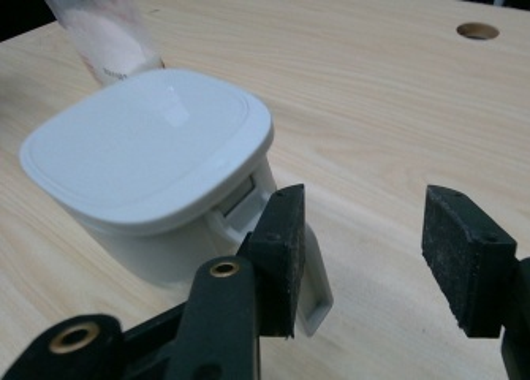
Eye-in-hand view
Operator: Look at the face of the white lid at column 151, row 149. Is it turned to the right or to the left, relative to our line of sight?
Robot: to the left
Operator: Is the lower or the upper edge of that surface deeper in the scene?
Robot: the upper edge
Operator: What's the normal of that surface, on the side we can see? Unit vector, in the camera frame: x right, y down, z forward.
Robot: x=-0.20, y=-0.67, z=-0.72
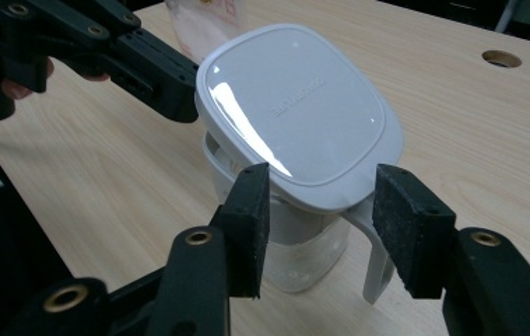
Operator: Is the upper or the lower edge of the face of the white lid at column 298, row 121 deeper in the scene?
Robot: the upper edge
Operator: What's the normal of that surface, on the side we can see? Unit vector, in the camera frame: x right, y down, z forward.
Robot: x=0.18, y=-0.37, z=-0.91
